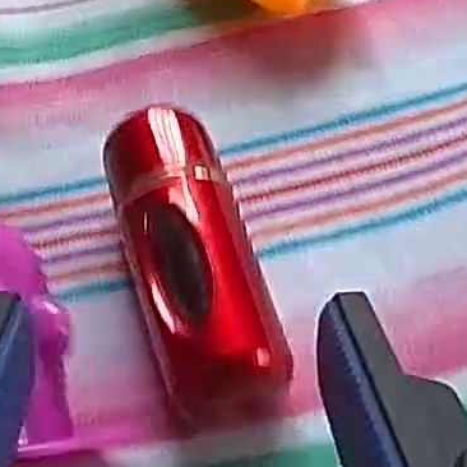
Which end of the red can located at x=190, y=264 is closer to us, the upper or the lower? the lower end
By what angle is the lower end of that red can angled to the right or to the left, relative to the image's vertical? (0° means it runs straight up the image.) 16° to the right
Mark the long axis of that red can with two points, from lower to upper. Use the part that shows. x=233, y=419 and x=147, y=108
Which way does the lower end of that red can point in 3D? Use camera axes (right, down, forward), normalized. x=0.27, y=0.85, z=-0.45
